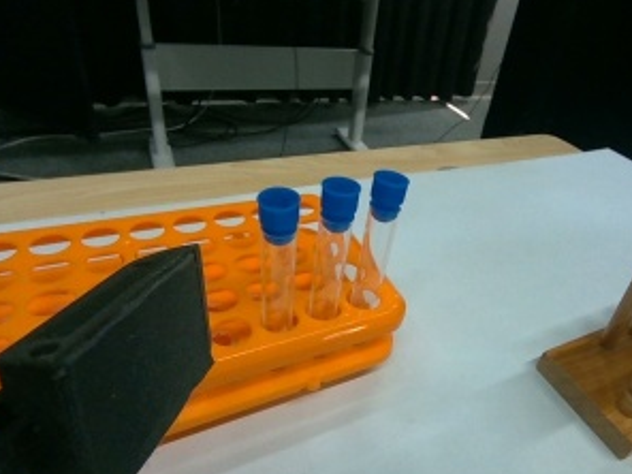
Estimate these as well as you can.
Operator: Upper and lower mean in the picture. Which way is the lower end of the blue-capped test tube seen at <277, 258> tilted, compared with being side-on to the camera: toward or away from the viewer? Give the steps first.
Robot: Ends: lower <275, 330>; upper <280, 187>
Axis, upper to lower (right, down, forward): x=-0.08, y=0.76, z=0.65
Result: Away
